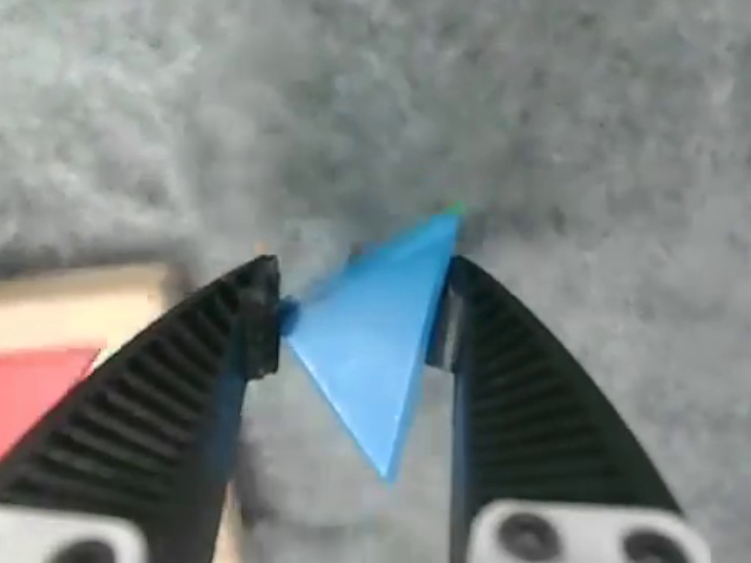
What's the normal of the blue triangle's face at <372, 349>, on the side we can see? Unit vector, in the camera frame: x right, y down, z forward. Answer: [-0.05, 0.05, -1.00]
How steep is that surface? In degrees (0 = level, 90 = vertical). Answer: 30 degrees
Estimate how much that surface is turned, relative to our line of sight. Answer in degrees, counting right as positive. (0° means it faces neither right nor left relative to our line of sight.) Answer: -3
